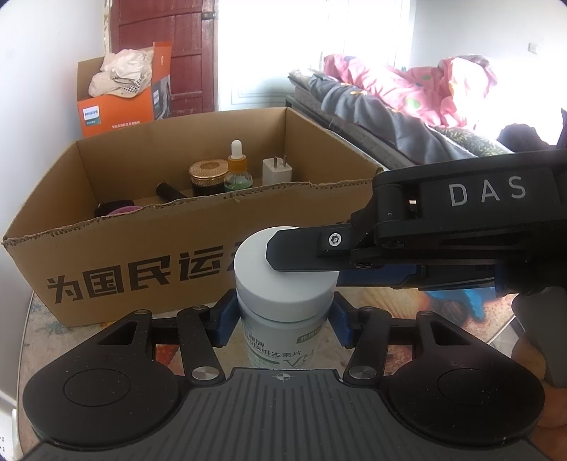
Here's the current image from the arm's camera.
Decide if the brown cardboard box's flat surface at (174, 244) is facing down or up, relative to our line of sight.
down
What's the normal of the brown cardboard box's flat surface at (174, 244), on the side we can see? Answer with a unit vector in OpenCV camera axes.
x=0.35, y=0.63, z=-0.69
